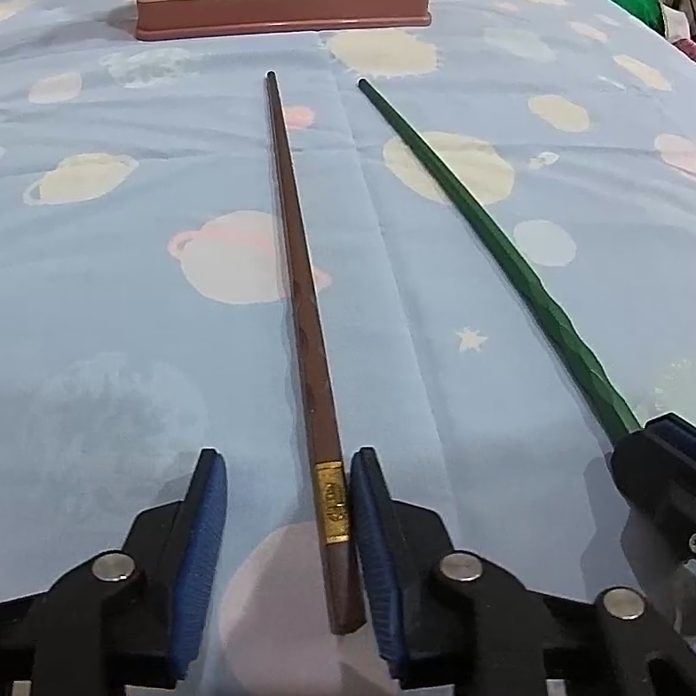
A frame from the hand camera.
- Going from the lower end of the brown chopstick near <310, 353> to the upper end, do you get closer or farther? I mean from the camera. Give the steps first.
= Ends: upper <269, 71>; lower <348, 635>
Axis, lower to upper (right, down, forward): x=-0.15, y=-0.80, z=0.58
Result: Farther.
